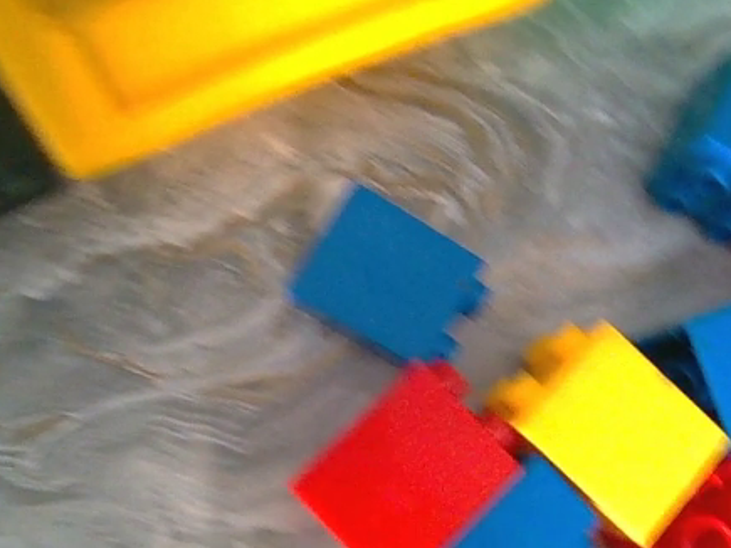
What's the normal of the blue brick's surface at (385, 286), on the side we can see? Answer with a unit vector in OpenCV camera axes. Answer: [0.07, -0.23, -0.97]
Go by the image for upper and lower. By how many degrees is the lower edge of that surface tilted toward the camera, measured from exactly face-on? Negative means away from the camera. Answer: 12
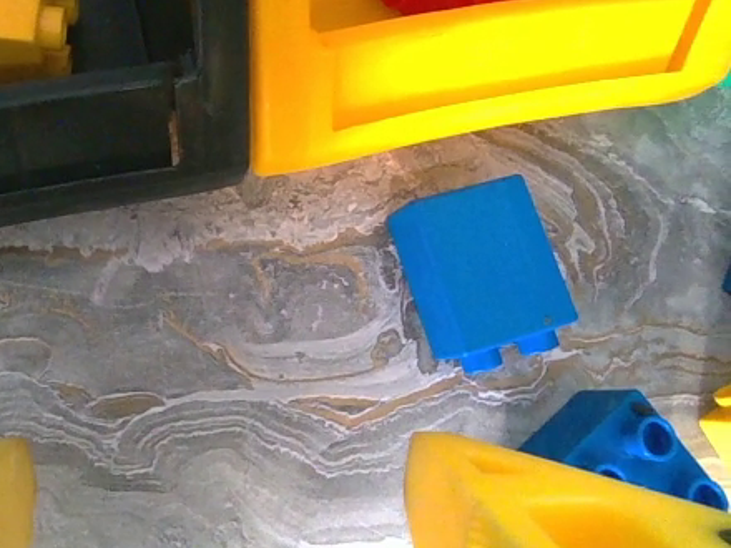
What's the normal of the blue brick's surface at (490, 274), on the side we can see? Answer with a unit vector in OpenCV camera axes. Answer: [0.35, -0.19, -0.92]
